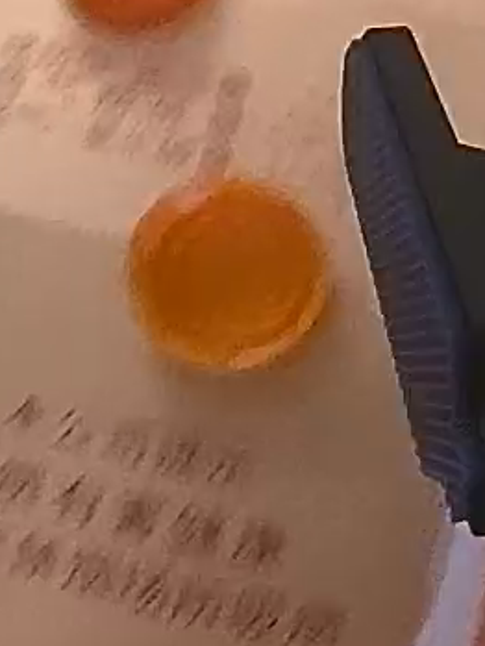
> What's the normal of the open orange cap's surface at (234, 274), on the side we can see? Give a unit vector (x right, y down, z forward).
x=-0.26, y=0.06, z=-0.96
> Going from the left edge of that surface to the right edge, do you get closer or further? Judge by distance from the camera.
closer
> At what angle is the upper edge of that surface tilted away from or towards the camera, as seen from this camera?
1 degree towards the camera
